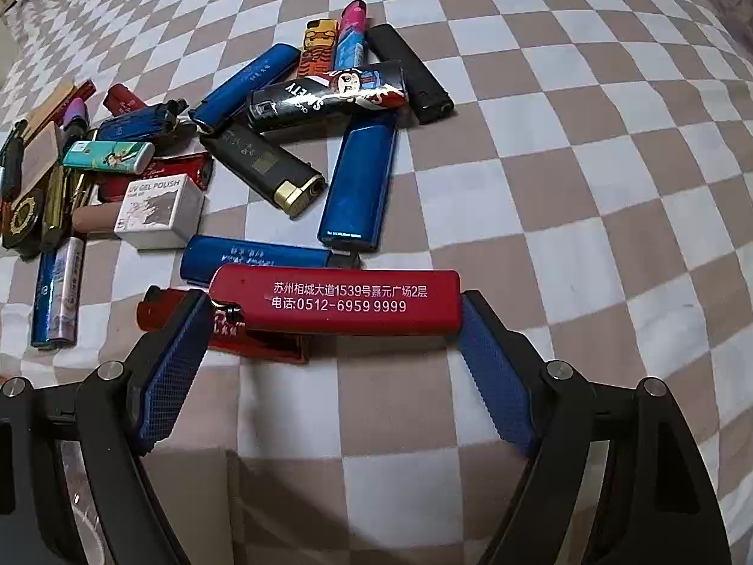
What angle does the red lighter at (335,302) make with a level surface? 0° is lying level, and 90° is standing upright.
11 deg
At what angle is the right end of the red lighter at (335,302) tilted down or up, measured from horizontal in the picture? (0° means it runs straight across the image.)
down by 3 deg
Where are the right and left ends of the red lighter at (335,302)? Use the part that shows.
(462,305) and (208,290)
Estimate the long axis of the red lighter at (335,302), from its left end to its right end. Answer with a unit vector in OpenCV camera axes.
(1.00, 0.04, 0.08)
